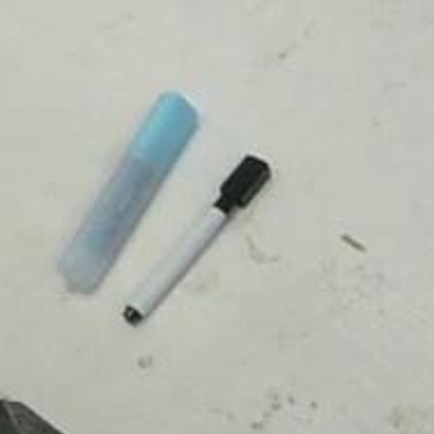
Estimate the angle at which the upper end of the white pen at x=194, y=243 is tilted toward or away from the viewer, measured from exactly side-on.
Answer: 16 degrees away.
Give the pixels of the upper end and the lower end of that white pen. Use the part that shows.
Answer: x=263, y=161 and x=128, y=321
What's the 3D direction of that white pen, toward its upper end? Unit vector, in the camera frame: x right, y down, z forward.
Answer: (0.59, -0.75, 0.31)
